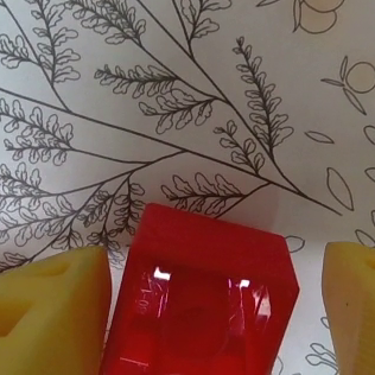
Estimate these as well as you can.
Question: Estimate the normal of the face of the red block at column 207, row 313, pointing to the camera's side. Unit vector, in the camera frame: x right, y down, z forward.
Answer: x=-0.07, y=0.24, z=-0.97

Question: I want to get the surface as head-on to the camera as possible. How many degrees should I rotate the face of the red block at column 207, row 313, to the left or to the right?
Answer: turn it 2 degrees to the right

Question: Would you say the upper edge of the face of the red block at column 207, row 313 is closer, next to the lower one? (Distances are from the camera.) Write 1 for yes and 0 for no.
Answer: 1

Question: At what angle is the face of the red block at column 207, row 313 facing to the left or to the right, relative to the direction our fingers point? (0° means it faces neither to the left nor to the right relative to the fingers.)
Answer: 2 degrees to the left

